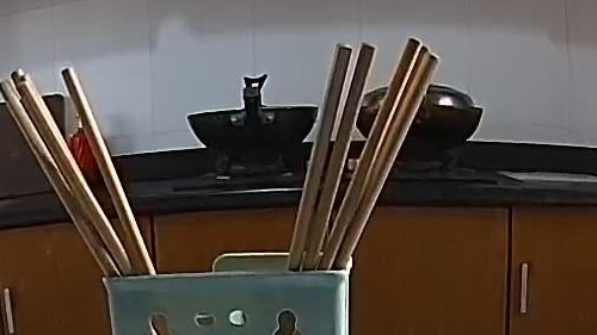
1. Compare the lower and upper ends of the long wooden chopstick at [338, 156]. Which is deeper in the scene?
The lower end
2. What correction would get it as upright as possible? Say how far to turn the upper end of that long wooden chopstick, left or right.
Turn it 15 degrees left
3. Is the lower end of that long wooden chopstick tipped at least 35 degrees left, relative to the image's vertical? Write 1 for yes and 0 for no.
0
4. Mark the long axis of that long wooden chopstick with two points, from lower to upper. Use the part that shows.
[309, 270] and [367, 43]
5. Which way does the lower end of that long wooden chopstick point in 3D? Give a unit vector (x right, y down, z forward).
[-0.19, 0.89, 0.42]
